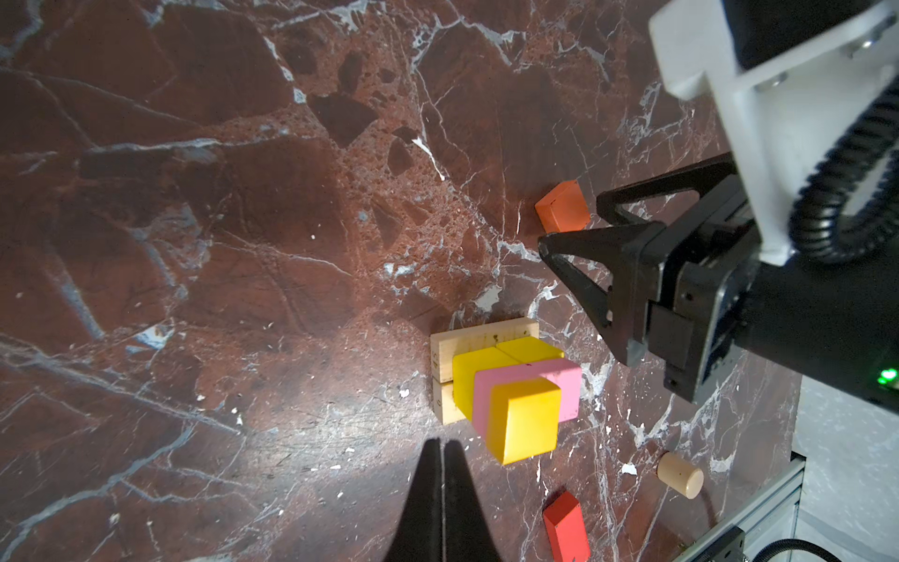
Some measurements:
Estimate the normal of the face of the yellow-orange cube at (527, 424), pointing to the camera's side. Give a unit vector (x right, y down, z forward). x=0.42, y=0.12, z=-0.90
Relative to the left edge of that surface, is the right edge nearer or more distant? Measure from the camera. More distant.
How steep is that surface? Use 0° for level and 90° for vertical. 1°.
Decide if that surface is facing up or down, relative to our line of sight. Down.
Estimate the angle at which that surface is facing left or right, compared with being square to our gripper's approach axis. 25° right.
